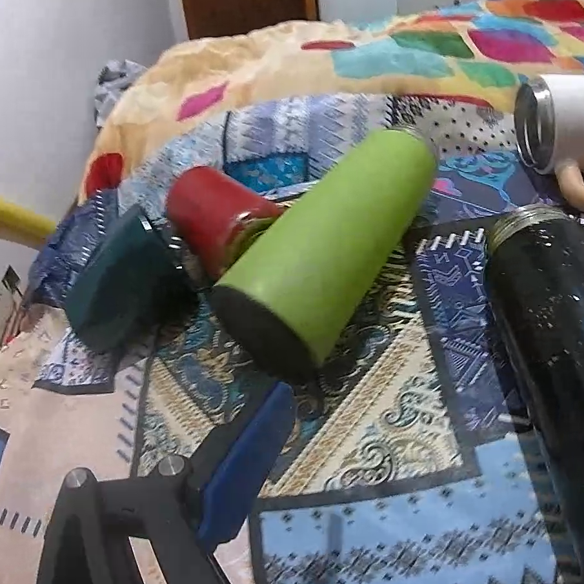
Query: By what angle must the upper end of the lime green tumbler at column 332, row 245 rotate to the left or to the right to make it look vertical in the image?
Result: turn it left by 39°
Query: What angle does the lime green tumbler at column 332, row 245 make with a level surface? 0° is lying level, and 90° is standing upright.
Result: 1°
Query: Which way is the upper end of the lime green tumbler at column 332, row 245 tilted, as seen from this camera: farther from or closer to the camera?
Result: farther
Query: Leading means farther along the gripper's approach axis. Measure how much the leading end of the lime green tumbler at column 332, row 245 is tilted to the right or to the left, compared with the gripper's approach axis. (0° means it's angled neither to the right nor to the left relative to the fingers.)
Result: right by 20°
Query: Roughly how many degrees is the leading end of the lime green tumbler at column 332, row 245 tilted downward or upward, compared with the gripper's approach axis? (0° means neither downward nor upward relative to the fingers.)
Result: up by 29°
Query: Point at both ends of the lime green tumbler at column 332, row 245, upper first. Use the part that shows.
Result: column 424, row 138 and column 248, row 358
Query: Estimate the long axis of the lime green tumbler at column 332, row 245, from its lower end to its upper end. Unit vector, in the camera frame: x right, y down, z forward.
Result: [0.55, -0.69, 0.47]
